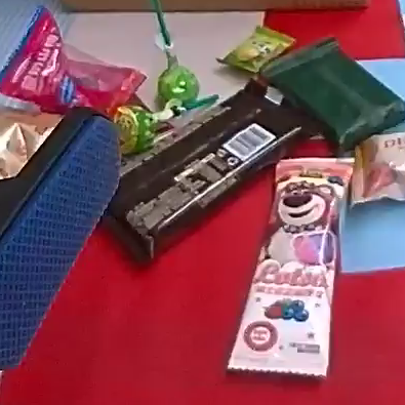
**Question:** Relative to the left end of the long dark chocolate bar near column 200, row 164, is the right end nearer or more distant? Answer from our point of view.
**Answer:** More distant

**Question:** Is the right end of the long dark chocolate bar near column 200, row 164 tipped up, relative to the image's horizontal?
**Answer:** Yep

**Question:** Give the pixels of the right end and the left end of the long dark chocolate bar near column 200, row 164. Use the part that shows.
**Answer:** column 286, row 90 and column 113, row 235

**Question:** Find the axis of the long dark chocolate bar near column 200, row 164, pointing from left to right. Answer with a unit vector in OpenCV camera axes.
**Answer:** (0.70, -0.63, 0.35)

